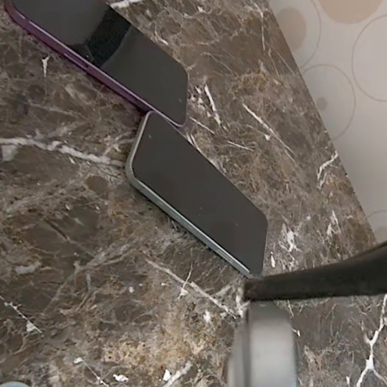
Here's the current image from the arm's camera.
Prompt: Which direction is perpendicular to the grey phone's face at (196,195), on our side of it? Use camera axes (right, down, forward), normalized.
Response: [0.68, -0.40, -0.61]

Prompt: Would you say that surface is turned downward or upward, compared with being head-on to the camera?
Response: Up

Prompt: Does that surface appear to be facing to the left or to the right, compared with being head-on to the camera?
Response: Right

